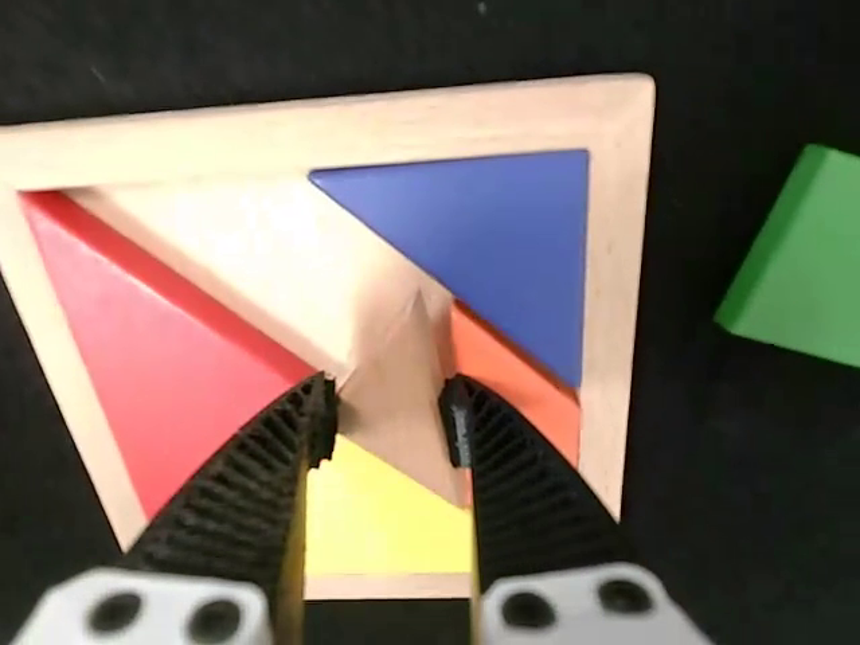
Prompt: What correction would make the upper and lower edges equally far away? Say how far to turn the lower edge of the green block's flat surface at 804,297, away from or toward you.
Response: turn it toward me by 29 degrees

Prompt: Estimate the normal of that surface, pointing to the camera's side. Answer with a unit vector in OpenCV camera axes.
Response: x=-0.06, y=0.48, z=-0.88

